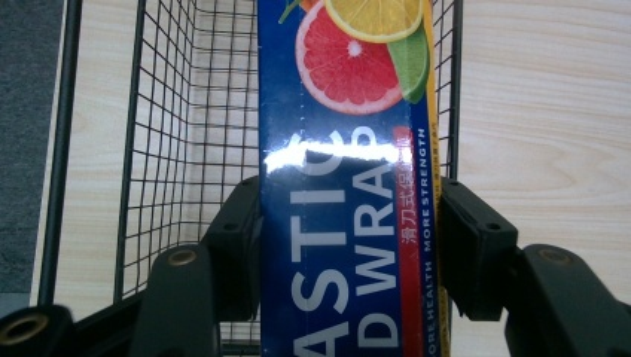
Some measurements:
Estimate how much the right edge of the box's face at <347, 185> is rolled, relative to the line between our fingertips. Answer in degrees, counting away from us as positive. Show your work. Normal (right, down, forward): (-0.02, -0.10, -1.00)
Line between the fingertips: (1.00, 0.00, 0.00)
Result: -1
